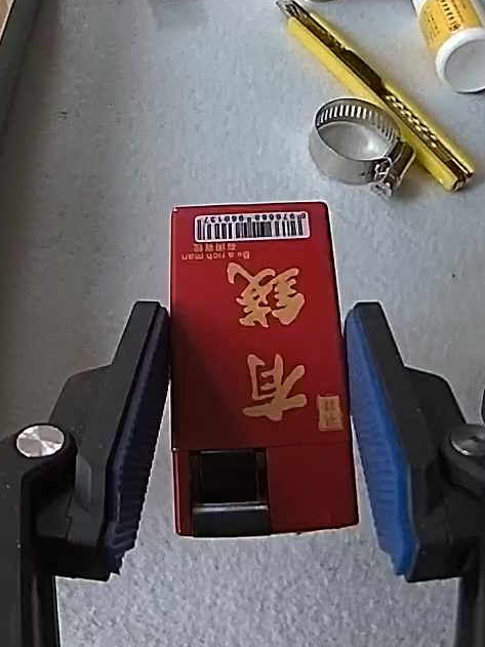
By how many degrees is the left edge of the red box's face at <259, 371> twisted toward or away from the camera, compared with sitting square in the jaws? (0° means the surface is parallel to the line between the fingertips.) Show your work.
Normal (right, down, forward): (0.02, -0.28, -0.96)
Line between the fingertips: (1.00, 0.01, -0.01)
Result: toward the camera by 1 deg

